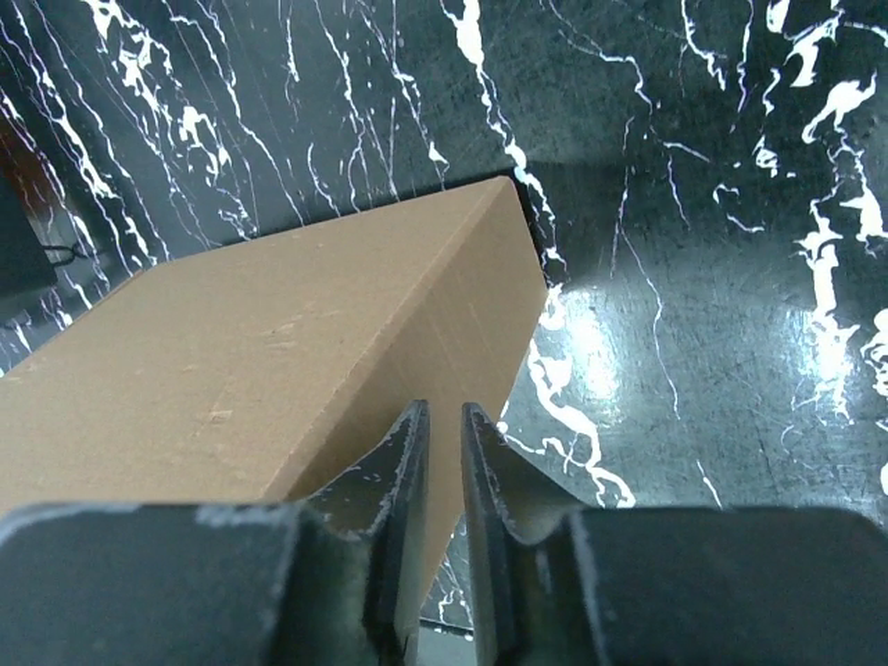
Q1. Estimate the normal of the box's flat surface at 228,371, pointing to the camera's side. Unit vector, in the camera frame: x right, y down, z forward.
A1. x=-0.33, y=-0.82, z=-0.47

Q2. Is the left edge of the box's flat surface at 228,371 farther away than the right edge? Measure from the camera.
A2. yep

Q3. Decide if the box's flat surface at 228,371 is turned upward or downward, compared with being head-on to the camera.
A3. up

